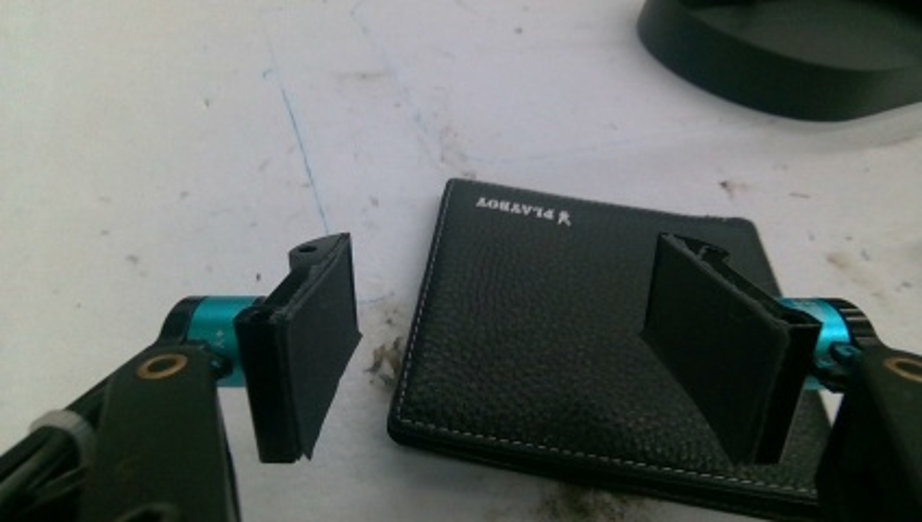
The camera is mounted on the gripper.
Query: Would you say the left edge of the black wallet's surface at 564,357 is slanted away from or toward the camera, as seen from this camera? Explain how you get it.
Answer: Normal (right, down, forward): x=0.09, y=-0.64, z=-0.77
Result: toward the camera
